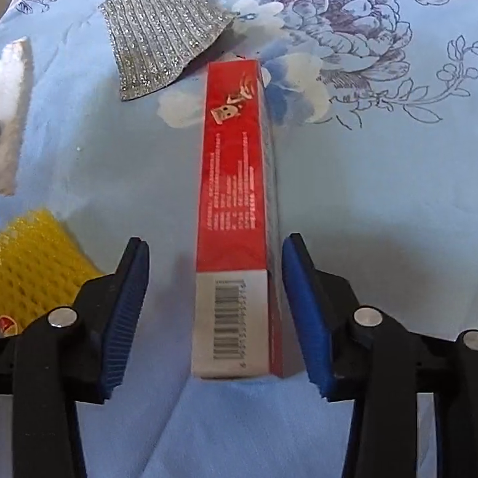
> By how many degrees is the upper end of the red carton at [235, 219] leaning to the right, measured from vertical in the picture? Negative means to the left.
-1
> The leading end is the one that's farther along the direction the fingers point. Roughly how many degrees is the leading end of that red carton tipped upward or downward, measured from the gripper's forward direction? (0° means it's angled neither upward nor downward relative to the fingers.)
Up by 41°.
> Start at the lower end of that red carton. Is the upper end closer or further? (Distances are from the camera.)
Further.
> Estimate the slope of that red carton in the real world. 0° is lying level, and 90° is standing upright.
3°.
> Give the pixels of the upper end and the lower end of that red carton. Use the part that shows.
[231, 59] and [237, 378]
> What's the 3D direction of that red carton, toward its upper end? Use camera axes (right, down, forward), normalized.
x=-0.02, y=-0.94, z=0.35
